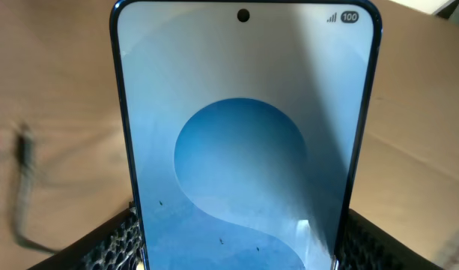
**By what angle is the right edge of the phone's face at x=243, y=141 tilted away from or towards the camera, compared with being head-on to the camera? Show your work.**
Normal (right, down, forward): (-0.06, 0.31, -0.95)
Result: 1° towards.

